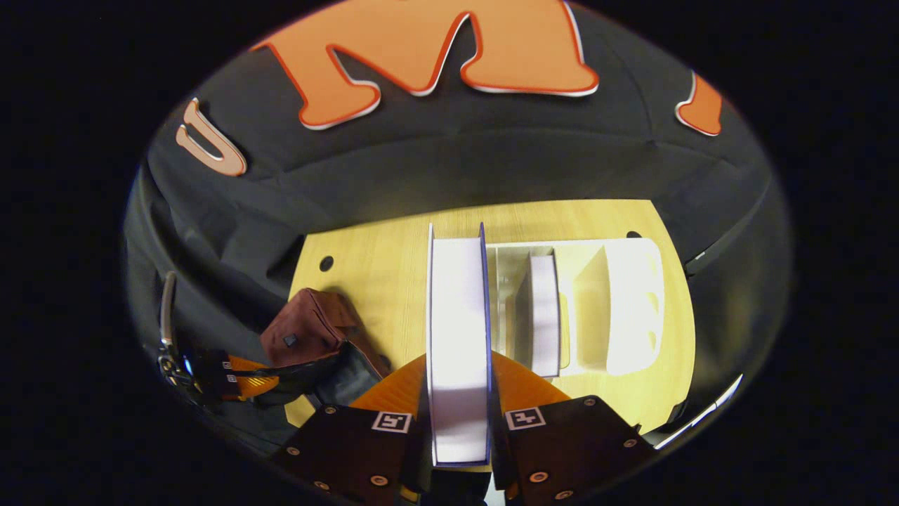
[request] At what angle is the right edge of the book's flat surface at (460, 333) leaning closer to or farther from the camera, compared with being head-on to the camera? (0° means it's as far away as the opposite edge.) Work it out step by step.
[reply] Normal (right, down, forward): (-0.05, -0.41, -0.91)
Result: 0°
